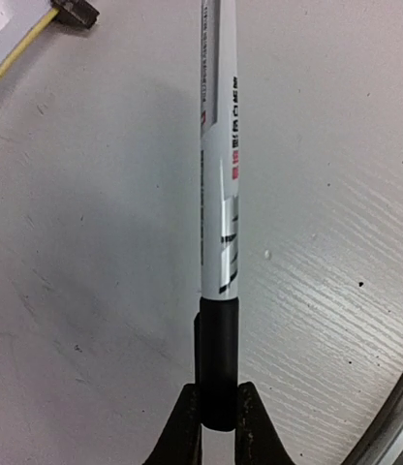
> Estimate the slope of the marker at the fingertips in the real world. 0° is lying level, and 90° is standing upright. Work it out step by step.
Ends: lower <221, 430>; upper <218, 0>
Axis, upper to lower (right, down, forward): [0.01, 1.00, 0.03]
Up: [-0.09, -0.15, -0.98]
Result: 10 degrees.
